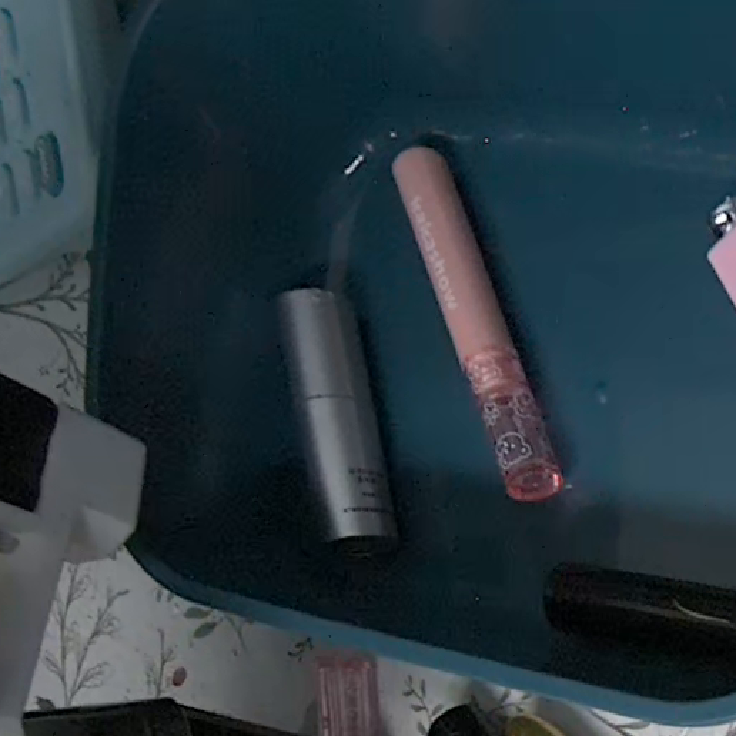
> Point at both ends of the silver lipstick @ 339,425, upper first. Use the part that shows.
309,287 and 366,551
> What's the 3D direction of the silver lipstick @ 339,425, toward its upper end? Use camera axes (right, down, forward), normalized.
(-0.11, -0.90, 0.42)
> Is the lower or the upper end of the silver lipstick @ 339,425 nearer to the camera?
the lower end
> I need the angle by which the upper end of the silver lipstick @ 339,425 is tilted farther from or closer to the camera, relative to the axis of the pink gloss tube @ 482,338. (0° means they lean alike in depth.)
closer to the camera by 4 degrees
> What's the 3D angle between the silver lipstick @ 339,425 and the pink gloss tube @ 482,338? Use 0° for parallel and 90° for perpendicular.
9 degrees
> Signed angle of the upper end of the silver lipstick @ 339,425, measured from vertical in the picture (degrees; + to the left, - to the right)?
12
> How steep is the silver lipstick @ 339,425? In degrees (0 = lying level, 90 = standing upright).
1 degree
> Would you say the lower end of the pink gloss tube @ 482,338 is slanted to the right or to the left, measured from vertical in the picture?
to the right
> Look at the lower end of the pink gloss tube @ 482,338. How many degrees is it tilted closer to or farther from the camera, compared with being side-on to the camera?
closer to the camera by 29 degrees
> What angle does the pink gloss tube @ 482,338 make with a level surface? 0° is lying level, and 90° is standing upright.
3 degrees
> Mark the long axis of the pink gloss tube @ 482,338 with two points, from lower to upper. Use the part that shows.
543,501 and 410,147
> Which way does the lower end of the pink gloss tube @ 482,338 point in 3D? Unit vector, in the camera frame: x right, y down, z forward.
(0.25, 0.84, -0.48)
